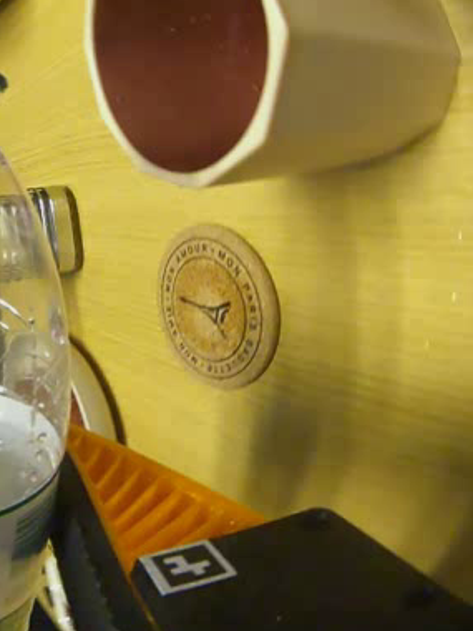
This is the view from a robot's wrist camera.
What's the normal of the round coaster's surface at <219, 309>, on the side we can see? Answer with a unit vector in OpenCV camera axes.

(-0.70, 0.22, -0.68)

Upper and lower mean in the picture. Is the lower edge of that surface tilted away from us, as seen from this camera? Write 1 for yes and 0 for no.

1

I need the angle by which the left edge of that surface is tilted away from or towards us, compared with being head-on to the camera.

away from us by 47 degrees

